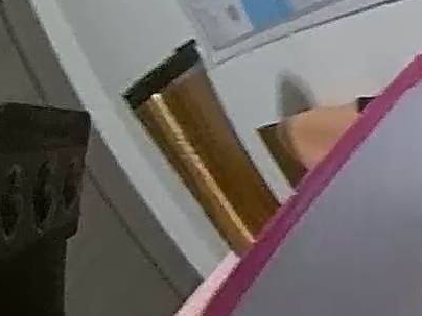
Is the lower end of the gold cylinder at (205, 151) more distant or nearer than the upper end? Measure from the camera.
more distant
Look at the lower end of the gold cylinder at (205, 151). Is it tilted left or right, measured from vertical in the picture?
right
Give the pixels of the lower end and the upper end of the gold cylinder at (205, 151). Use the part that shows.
(259, 238) and (158, 61)
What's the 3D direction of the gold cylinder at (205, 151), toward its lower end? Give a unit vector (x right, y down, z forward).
x=0.52, y=0.80, z=0.29
